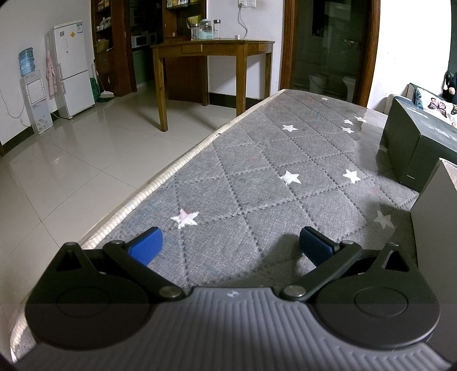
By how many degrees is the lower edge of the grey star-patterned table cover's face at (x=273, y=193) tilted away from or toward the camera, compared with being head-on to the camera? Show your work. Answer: Normal (right, down, forward): x=0.00, y=-0.77, z=-0.64
Result: toward the camera by 49°
